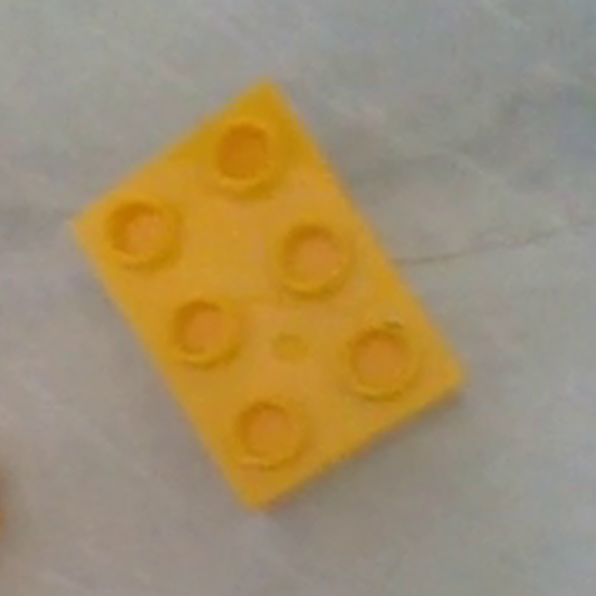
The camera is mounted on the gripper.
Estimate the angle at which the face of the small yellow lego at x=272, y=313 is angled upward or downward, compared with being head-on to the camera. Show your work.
Normal (right, down, forward): (-0.10, -0.16, -0.98)
Result: 9° upward
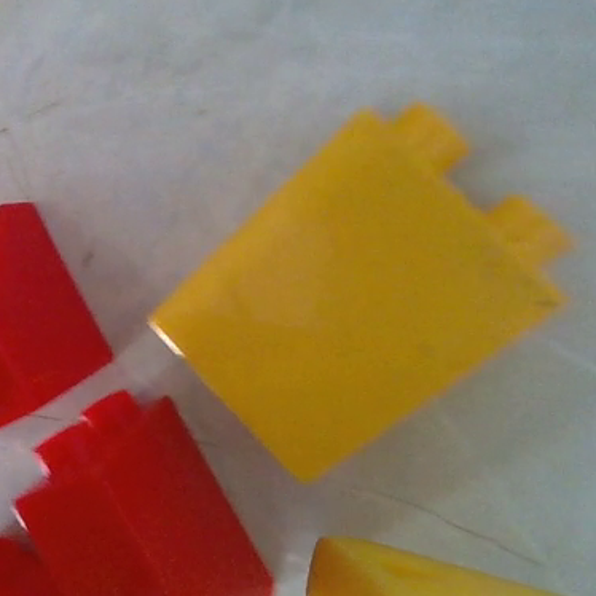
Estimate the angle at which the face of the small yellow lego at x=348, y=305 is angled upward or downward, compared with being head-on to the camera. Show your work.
Normal (right, down, forward): (-0.08, 0.15, -0.98)
Result: 10° downward
